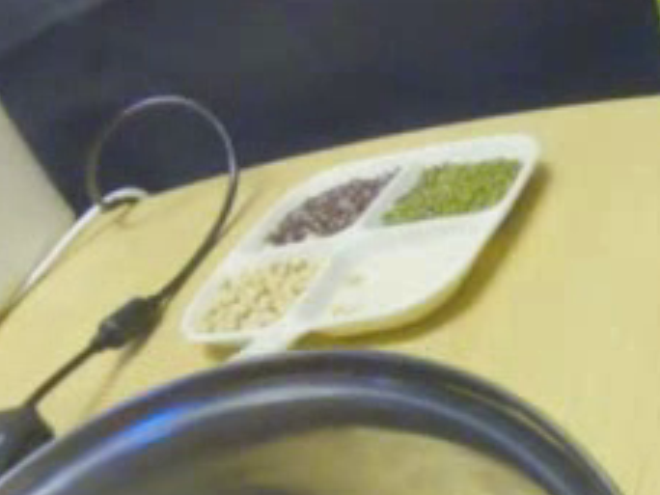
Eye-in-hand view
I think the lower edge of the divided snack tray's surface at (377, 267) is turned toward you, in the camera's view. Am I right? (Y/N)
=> Y
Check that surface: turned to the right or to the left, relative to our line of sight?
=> To the left
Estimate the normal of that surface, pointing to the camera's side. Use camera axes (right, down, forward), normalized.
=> x=-0.40, y=-0.81, z=-0.44
